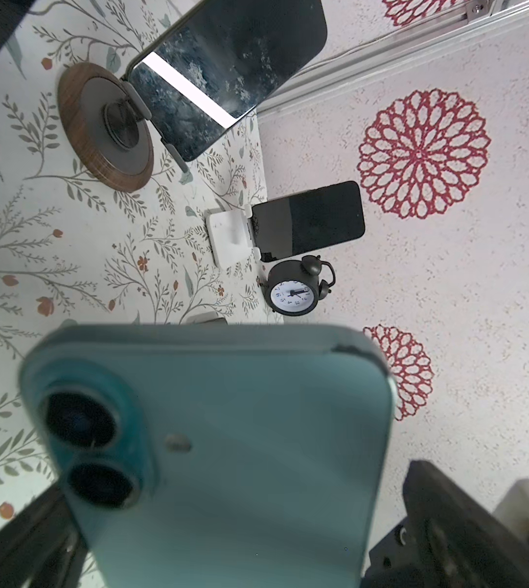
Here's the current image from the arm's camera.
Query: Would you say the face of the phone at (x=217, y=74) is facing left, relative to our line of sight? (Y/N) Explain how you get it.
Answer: Normal (right, down, forward): (0.46, 0.57, -0.68)
Result: N
